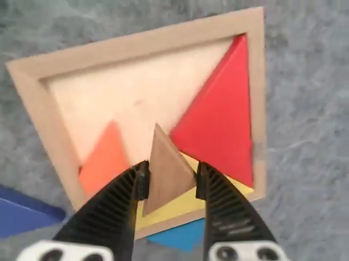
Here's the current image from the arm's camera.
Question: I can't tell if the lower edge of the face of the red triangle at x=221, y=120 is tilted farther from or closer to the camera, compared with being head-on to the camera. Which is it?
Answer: farther

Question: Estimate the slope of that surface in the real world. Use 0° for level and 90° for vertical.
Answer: 1 deg

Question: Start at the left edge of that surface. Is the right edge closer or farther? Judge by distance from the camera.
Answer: farther

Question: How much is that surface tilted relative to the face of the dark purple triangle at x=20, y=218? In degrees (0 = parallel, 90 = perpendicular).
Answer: 2 deg

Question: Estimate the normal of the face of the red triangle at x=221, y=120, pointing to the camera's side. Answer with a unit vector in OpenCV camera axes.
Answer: [0.23, 0.38, -0.90]

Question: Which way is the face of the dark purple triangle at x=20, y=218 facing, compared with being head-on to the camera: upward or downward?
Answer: down

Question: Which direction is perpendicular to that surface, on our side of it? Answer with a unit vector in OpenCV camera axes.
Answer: [0.27, 0.37, -0.89]

